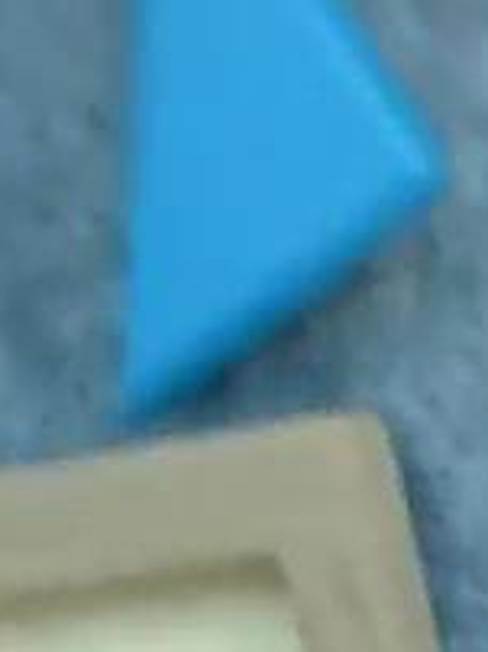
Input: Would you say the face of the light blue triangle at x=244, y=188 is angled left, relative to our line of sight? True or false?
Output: true
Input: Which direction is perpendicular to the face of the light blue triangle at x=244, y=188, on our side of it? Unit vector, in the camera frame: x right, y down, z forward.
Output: [-0.38, 0.03, -0.92]
